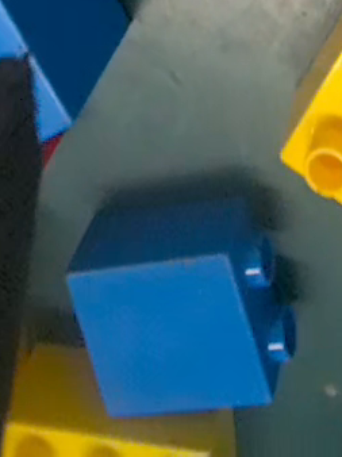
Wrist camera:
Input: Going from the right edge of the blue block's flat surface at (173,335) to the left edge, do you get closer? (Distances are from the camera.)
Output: nope
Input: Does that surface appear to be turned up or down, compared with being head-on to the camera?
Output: down
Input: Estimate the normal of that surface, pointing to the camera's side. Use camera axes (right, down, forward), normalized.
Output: (-0.27, 0.61, -0.74)
